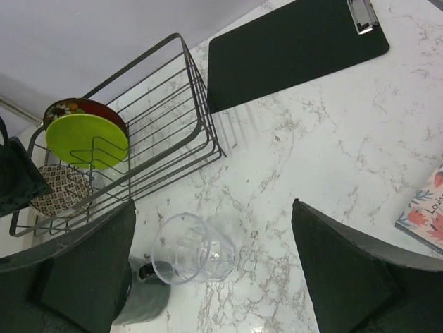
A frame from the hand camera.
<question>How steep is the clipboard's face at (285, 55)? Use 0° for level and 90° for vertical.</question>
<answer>0 degrees</answer>
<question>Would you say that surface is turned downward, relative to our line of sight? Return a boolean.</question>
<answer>false</answer>
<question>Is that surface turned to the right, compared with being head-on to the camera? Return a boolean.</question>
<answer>false</answer>
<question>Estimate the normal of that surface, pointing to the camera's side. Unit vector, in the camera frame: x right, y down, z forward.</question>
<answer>(-0.46, -0.42, -0.78)</answer>
